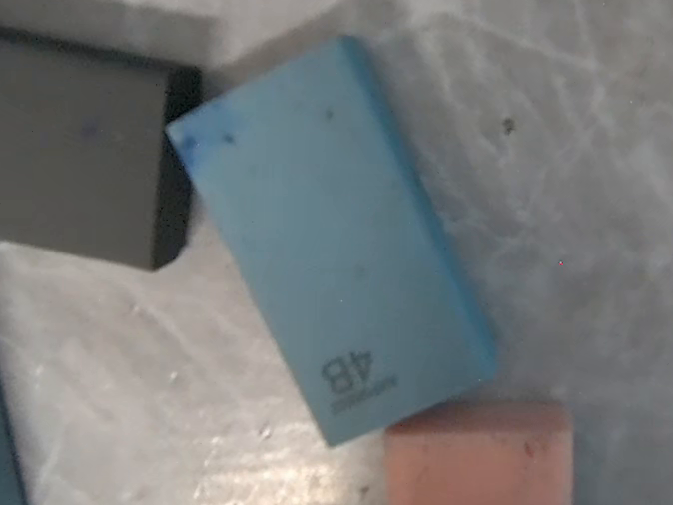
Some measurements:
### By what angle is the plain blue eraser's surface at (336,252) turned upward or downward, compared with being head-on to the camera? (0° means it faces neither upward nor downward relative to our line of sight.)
15 degrees down

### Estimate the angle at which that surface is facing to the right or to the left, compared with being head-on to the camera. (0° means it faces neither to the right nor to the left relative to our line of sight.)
15 degrees left

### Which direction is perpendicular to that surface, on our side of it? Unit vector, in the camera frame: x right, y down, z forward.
[-0.26, 0.24, -0.94]

